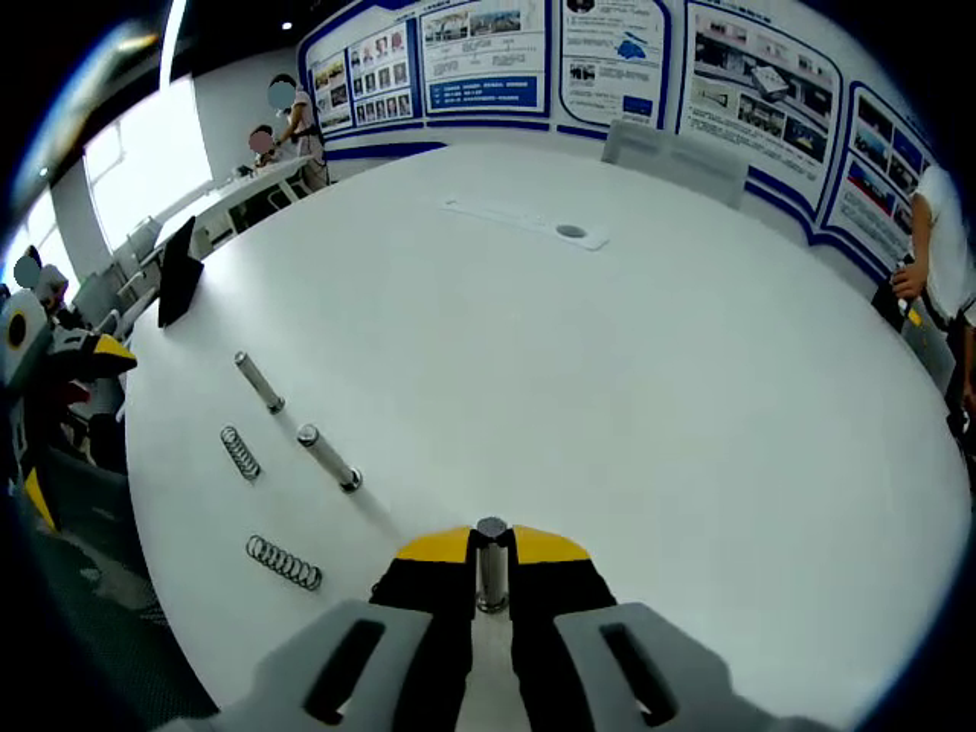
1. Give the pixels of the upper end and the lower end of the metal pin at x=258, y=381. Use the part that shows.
x=237, y=352 and x=280, y=410
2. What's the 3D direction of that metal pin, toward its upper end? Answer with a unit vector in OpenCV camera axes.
(-0.03, -0.66, -0.75)
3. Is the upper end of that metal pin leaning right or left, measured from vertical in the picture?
left
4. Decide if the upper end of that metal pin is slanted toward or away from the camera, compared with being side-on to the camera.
toward the camera
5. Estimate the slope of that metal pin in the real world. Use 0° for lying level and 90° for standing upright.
89 degrees
